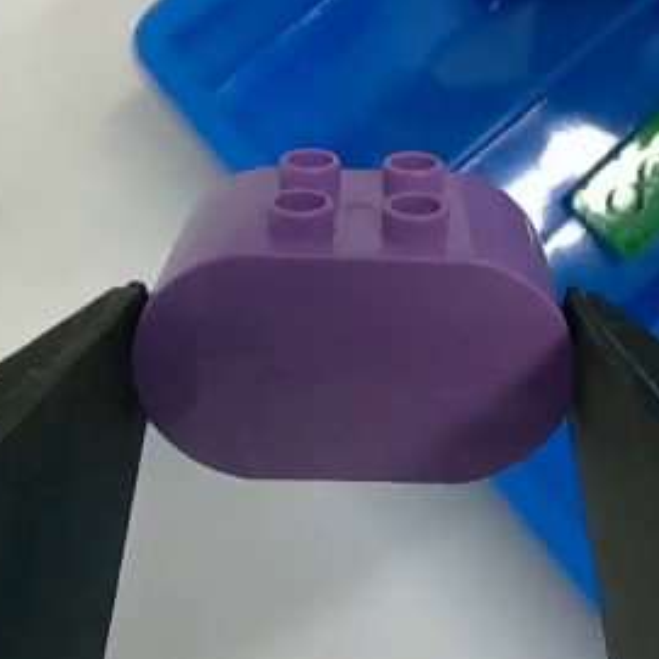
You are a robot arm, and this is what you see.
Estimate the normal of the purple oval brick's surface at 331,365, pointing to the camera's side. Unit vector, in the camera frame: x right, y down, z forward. [-0.05, 0.50, -0.86]
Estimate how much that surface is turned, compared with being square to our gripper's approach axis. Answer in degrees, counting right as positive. 1
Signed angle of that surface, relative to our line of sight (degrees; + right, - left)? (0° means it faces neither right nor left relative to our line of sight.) -3
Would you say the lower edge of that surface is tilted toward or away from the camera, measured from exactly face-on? away
